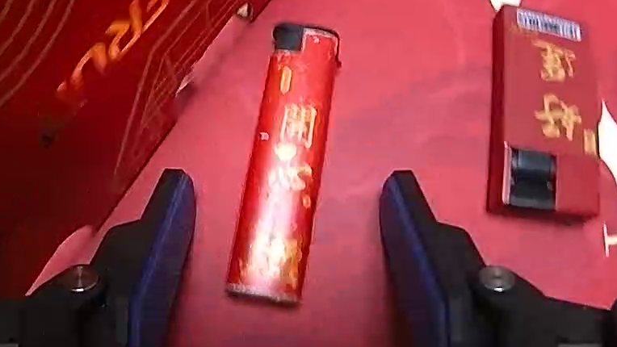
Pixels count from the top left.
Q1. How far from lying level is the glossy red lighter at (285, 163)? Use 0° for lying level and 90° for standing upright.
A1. 0°.

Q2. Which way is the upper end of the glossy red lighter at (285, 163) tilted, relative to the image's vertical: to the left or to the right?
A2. Right.

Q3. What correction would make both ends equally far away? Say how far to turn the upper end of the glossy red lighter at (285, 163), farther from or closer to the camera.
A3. Turn it closer to the camera by 20°.

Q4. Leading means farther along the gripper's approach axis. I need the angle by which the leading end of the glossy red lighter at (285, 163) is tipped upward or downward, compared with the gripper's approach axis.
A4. Up by 44°.

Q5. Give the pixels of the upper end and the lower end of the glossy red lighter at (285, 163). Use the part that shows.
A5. (311, 24) and (259, 302)

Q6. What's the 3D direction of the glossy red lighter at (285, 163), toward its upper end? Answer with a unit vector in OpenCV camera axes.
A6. [0.16, -0.94, 0.31]

